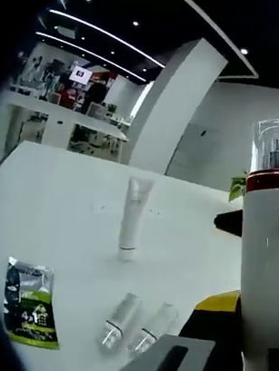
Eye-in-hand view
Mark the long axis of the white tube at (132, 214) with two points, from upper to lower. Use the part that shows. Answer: (142, 176) and (125, 252)
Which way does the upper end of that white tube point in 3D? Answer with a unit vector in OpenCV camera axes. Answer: (0.30, -0.92, -0.24)
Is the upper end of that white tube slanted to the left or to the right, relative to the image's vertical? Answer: To the right.
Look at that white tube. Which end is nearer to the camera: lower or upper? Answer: The upper end.
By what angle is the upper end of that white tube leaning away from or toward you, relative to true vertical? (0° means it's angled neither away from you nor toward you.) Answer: Away from me by 3 deg.
